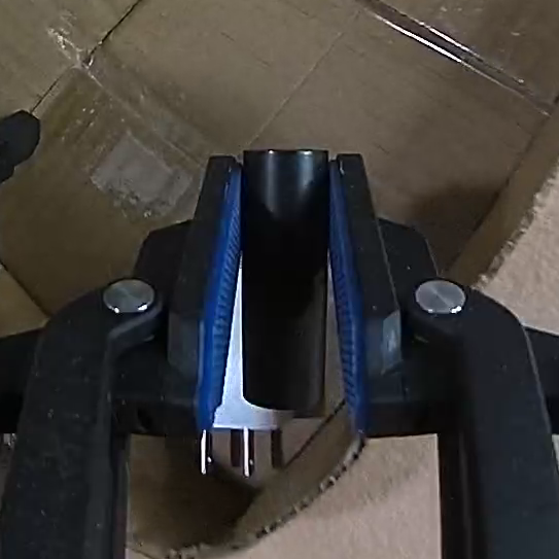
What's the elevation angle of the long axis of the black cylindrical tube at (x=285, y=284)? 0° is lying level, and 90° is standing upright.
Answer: 21 degrees
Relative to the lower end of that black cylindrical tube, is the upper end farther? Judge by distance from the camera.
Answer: No
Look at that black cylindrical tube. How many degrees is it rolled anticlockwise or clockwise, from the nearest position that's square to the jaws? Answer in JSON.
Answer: {"direction": "none", "degrees": 0}
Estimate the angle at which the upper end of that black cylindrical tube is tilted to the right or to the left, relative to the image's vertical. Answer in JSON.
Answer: {"direction": "none", "degrees": 0}
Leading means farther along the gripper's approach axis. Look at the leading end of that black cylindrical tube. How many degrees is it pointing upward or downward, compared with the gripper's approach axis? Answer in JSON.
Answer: {"direction": "up", "degrees": 67}
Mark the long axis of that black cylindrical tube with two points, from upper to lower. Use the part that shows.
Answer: (x=285, y=149) and (x=284, y=418)
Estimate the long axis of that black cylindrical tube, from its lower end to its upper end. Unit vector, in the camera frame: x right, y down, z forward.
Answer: x=0.00, y=-0.96, z=-0.27
